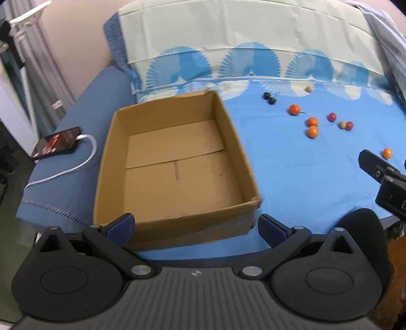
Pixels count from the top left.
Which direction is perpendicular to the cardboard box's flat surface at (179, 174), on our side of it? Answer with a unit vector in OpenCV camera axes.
x=-0.09, y=-0.60, z=-0.79
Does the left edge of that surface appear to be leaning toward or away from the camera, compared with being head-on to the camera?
Away from the camera.
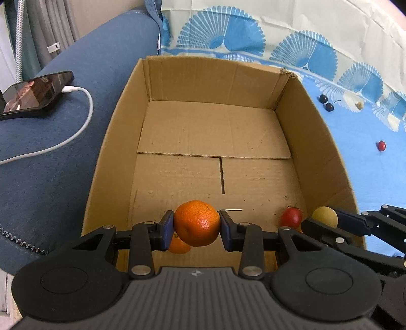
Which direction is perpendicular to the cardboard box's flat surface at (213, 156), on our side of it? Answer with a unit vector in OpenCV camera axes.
x=0.09, y=-0.51, z=-0.86
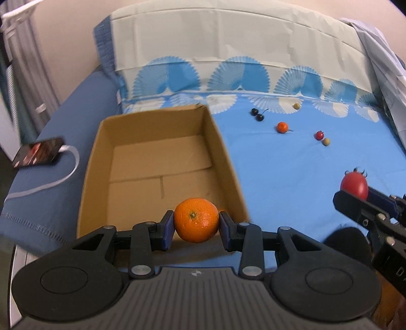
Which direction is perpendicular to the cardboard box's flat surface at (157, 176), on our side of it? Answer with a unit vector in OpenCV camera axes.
x=0.02, y=-0.63, z=-0.77
